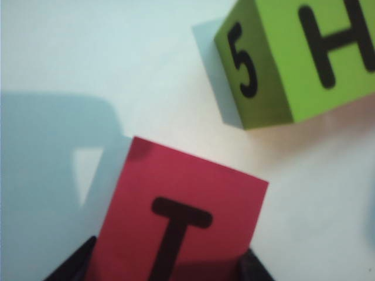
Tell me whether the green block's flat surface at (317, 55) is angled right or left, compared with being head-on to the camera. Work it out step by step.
Normal (right, down, forward): [0.15, 0.00, -0.99]
Result: right

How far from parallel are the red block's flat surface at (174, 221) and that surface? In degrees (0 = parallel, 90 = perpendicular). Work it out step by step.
Normal (right, down, forward): [0.10, -0.04, -0.99]
Other normal: [0.15, 0.00, -0.99]
Result: 4°

